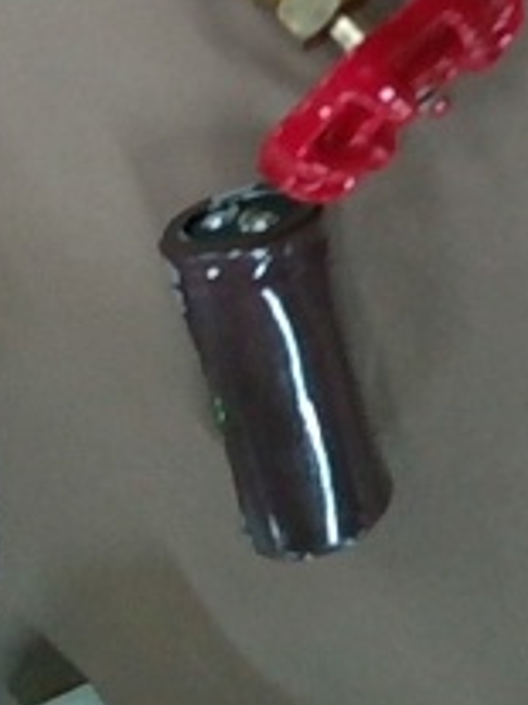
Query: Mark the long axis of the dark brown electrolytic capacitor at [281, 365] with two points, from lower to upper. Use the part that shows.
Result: [324, 552] and [241, 189]
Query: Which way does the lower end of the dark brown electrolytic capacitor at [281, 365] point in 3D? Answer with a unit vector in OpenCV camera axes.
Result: x=0.22, y=0.89, z=0.40
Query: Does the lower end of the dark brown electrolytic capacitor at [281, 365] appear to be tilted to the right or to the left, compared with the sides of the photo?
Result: right
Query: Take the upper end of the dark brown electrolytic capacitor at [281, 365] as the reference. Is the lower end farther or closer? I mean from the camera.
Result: farther
